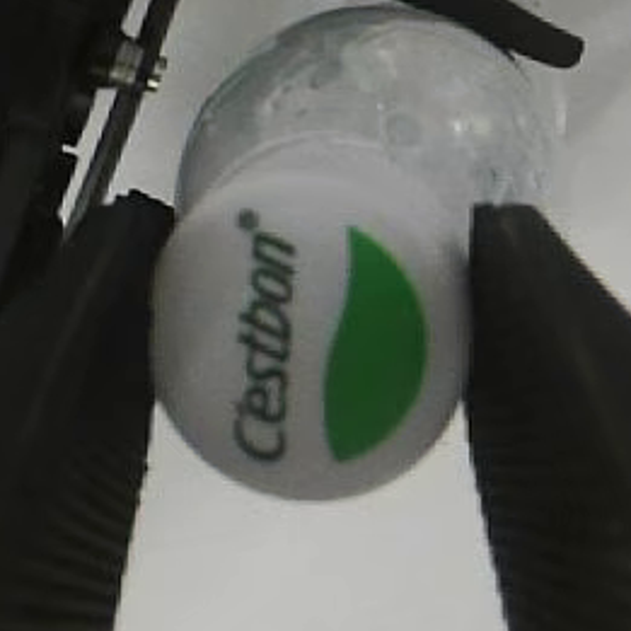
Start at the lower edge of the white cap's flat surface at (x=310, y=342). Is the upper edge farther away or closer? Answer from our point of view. closer
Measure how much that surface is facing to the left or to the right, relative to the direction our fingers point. 6° to the left
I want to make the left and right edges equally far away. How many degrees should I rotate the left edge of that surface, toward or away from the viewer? turn it 5° toward the viewer
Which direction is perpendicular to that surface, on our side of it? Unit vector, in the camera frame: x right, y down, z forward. (-0.07, 0.31, -0.95)
